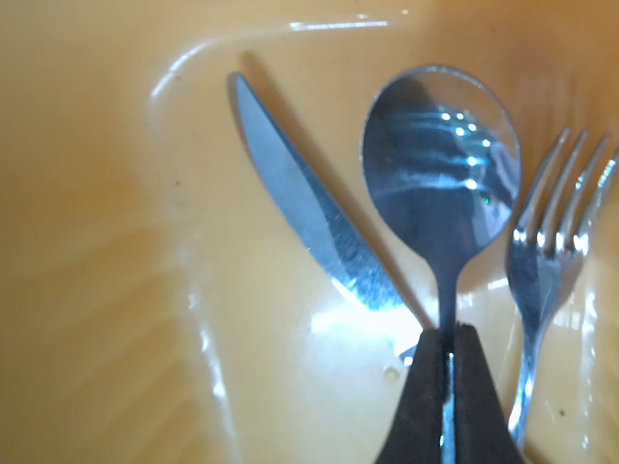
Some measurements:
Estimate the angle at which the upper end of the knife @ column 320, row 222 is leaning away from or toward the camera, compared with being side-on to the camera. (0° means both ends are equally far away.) toward by 13 deg
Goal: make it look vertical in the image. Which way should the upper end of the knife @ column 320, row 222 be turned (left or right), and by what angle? turn it right by 34 deg
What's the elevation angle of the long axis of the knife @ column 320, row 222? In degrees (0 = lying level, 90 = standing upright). 0 deg
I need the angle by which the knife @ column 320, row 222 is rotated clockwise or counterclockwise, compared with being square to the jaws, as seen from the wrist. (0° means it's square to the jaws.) counterclockwise by 31 deg
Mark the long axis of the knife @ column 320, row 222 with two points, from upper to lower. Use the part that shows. column 223, row 79 and column 414, row 359
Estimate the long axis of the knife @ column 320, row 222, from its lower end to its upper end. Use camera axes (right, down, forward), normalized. x=-0.58, y=-0.80, z=-0.19
